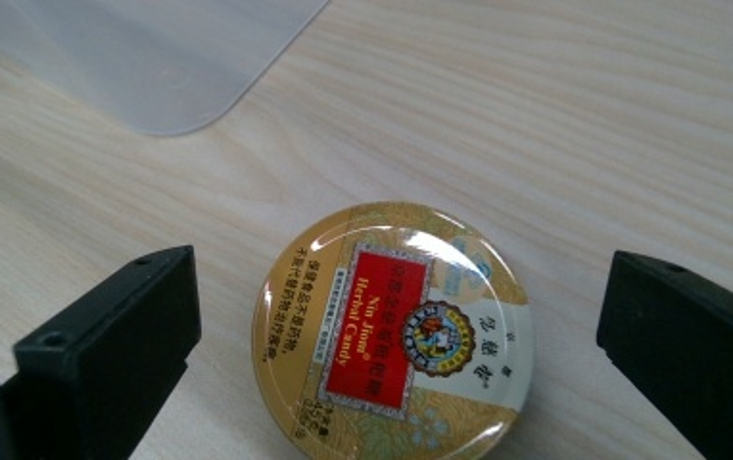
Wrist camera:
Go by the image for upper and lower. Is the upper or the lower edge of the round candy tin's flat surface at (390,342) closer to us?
lower
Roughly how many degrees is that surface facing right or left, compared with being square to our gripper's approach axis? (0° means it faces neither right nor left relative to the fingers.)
4° left
